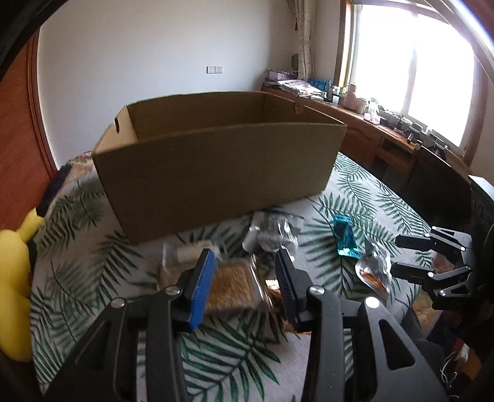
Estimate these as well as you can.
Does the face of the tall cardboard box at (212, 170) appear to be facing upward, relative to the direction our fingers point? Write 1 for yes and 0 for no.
0
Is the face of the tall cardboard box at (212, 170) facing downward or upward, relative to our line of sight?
down
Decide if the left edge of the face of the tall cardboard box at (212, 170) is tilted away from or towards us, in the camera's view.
towards
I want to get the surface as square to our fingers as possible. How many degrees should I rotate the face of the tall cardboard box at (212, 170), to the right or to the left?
turn it 29 degrees left
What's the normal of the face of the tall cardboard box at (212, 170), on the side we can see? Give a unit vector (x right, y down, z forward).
(0.43, 0.64, -0.63)
